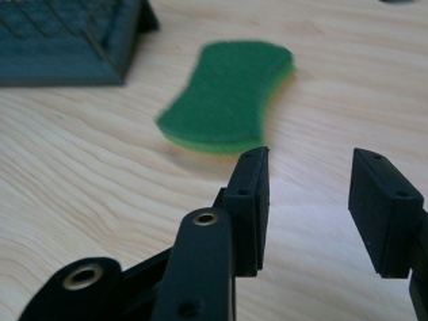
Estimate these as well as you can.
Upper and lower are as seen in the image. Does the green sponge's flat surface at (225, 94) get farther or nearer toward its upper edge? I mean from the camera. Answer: farther
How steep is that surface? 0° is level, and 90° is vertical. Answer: 2 degrees
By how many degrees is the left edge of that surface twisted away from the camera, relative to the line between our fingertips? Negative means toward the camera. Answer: 6
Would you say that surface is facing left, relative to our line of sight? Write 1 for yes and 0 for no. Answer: 1
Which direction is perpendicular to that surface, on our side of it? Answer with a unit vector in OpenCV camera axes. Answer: [-0.30, -0.55, -0.78]
